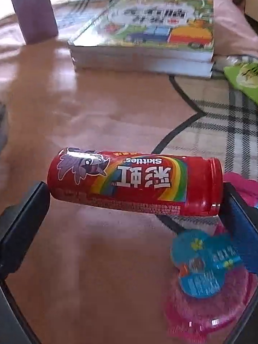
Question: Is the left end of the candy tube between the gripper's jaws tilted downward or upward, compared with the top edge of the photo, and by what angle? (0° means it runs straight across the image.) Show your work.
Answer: Ends: left column 47, row 171; right column 223, row 187
Result: 5 deg up

